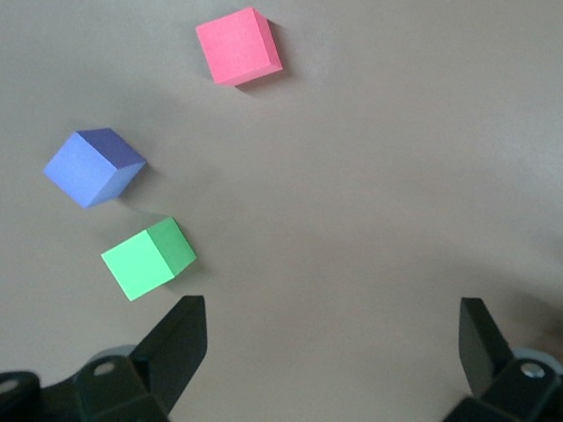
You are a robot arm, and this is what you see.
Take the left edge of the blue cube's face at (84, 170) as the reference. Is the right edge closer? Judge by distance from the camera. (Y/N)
Y

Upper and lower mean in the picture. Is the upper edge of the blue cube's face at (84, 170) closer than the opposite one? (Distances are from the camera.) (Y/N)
Y

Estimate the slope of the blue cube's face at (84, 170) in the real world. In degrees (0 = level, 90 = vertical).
1 degree

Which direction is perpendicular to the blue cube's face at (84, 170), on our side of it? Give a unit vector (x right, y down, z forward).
[-0.20, 0.23, -0.95]

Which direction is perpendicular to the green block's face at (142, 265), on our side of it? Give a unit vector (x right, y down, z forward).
[-0.20, 0.23, -0.95]

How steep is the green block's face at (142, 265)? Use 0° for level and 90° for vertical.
1 degree

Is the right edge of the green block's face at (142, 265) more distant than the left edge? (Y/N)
N

